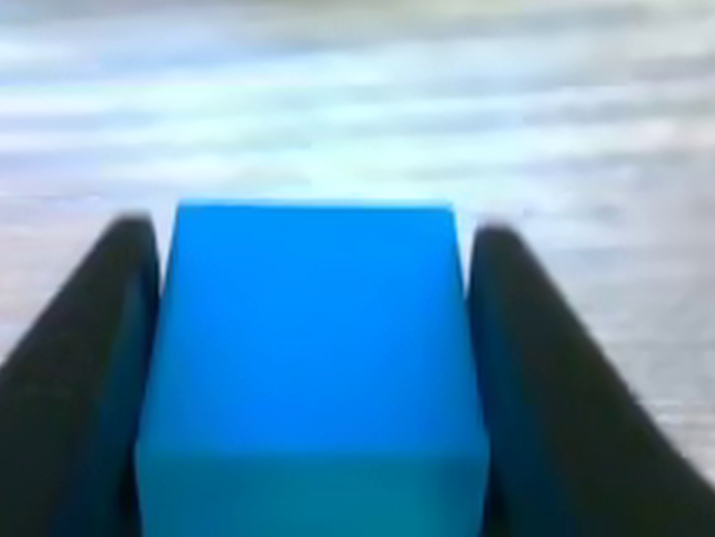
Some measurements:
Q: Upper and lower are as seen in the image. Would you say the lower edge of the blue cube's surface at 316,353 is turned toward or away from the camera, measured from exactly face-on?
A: Toward
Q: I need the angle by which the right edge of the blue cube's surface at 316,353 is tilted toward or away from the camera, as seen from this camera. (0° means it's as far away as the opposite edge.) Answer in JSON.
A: {"direction": "away", "degrees": 1}
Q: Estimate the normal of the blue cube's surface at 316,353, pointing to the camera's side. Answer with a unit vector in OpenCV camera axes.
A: x=0.04, y=-0.67, z=-0.74
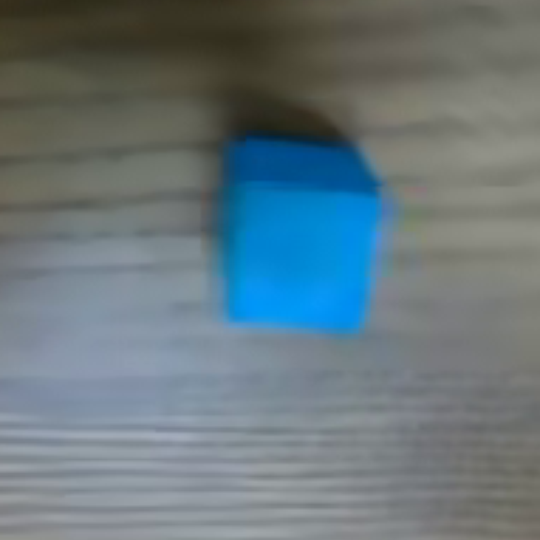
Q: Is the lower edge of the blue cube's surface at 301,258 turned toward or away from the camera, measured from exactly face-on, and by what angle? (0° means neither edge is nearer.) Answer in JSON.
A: {"direction": "away", "degrees": 19}
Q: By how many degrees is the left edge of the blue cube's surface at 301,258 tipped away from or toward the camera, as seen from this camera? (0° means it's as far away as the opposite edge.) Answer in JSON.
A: {"direction": "toward", "degrees": 6}
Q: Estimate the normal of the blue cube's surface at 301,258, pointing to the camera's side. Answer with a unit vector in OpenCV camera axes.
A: x=0.08, y=0.34, z=-0.94
